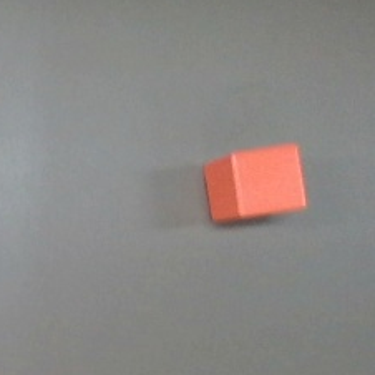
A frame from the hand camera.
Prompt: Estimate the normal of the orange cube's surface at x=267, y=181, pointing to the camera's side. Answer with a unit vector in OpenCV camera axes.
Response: x=0.33, y=-0.13, z=-0.93

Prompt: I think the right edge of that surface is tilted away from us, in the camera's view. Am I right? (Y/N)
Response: Y

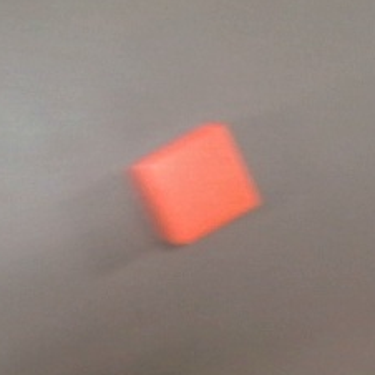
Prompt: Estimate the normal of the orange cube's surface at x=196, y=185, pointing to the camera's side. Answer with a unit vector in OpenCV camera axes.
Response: x=0.18, y=-0.02, z=-0.98

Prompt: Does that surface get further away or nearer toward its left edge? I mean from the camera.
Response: Nearer

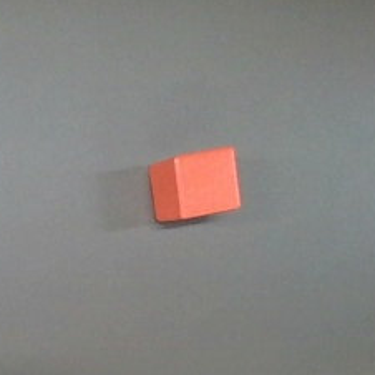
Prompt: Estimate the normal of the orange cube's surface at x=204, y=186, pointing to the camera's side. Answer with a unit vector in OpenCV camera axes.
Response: x=0.40, y=-0.09, z=-0.91

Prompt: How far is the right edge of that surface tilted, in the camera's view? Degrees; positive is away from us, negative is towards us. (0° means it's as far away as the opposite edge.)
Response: 25

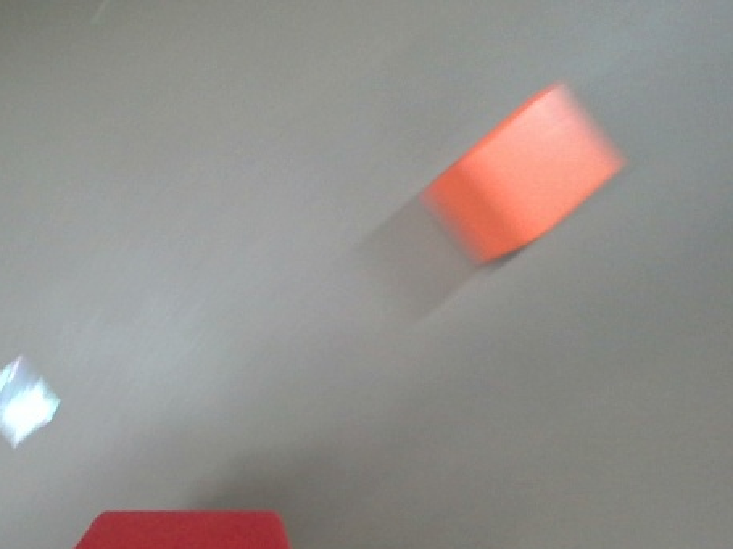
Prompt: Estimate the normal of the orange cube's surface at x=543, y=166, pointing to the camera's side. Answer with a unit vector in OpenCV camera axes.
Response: x=0.25, y=-0.18, z=-0.95

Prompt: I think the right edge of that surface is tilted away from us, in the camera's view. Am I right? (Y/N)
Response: Y

